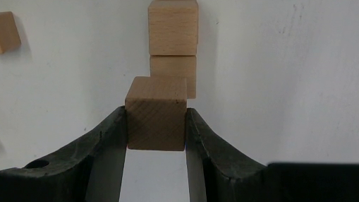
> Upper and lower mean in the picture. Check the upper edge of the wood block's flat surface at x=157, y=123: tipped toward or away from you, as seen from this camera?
toward
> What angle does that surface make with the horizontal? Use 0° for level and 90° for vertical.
2 degrees
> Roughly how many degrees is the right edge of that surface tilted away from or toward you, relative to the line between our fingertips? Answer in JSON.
{"direction": "toward", "degrees": 3}
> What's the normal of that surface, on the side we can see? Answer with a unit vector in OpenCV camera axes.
x=-0.01, y=0.46, z=-0.89
